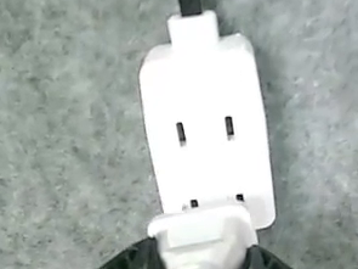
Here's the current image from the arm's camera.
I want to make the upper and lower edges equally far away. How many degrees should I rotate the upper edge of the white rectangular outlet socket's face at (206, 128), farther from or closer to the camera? Turn it 18° farther from the camera
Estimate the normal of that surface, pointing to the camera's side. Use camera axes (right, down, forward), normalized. [-0.02, 0.32, -0.95]
